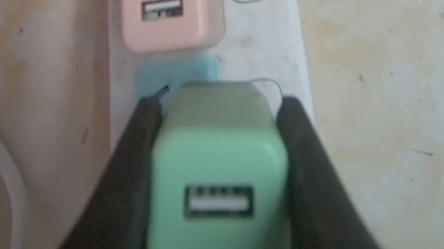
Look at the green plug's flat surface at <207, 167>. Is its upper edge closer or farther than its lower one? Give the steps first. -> Normal (right, down, forward): [0.03, 0.33, -0.94]
Result: Closer
